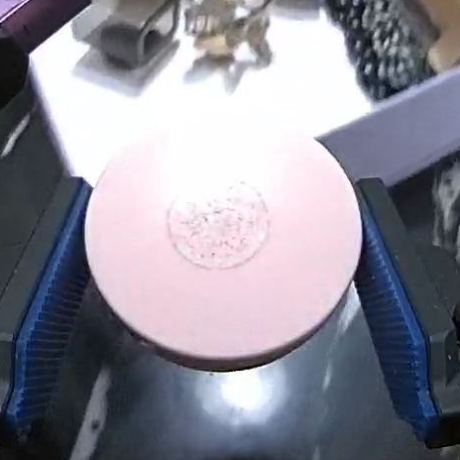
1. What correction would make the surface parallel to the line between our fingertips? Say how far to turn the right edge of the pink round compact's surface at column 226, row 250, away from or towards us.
Turn it away from us by 2°
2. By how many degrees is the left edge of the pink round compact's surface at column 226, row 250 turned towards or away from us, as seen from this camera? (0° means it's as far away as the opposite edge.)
Away from us by 1°
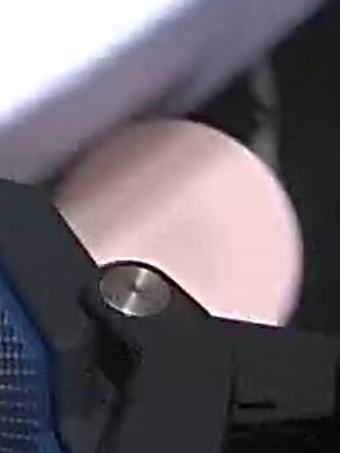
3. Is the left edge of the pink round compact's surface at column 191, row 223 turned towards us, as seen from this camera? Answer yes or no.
Yes
